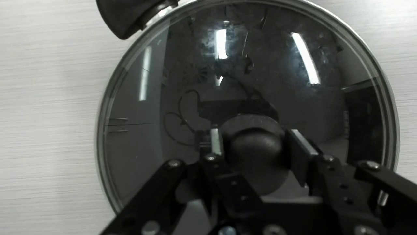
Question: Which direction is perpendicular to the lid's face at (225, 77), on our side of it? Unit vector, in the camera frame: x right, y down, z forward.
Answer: (-0.04, 0.13, -0.99)

